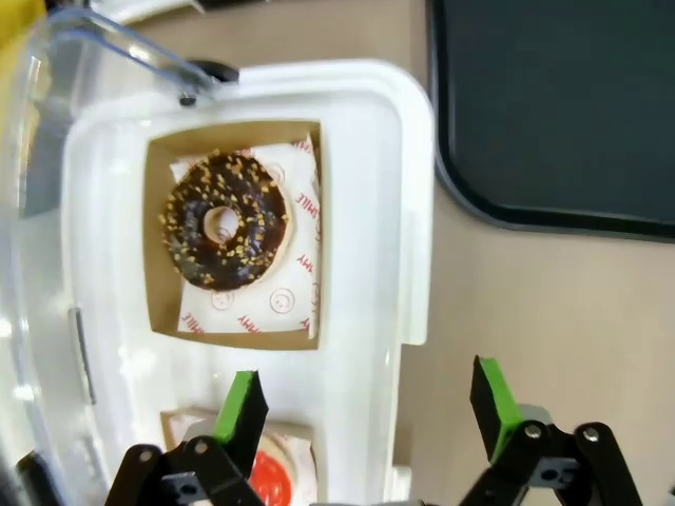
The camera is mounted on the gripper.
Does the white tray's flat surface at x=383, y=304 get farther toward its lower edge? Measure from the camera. Yes.
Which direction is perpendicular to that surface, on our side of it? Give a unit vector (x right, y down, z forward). x=-0.18, y=0.10, z=-0.98
